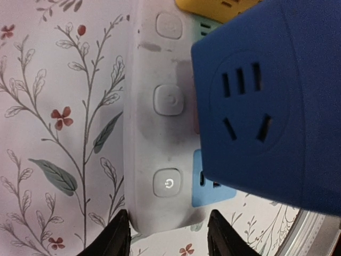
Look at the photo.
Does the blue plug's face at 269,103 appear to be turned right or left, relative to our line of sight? left
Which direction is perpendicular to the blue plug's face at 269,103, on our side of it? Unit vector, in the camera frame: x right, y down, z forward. (-0.89, 0.10, -0.45)
